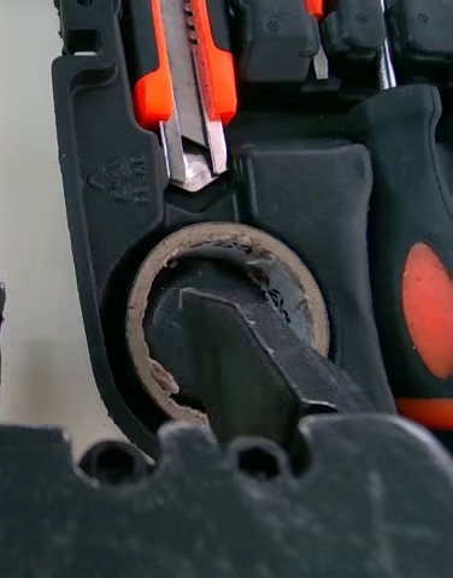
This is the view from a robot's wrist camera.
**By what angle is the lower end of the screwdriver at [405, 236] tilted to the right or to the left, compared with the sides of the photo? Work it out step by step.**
Ends: lower [413, 427]; upper [396, 37]
Result: Right by 3°.

